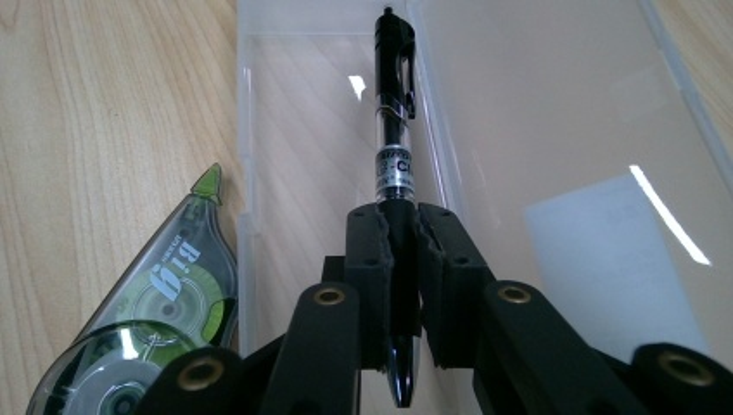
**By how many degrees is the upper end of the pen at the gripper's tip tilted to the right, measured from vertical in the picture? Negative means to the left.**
-3

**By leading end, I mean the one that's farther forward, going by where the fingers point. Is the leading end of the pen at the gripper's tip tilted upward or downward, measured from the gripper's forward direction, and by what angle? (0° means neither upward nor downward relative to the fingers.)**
54 deg upward

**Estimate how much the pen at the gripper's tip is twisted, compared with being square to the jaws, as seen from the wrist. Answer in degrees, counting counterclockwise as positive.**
2

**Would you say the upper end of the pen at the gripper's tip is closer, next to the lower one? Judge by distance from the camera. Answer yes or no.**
no

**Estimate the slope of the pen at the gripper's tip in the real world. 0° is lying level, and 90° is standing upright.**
2 deg

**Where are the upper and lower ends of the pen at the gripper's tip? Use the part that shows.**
(389,7) and (409,407)

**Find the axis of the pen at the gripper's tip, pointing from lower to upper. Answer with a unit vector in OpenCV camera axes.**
[-0.02, -0.95, 0.31]

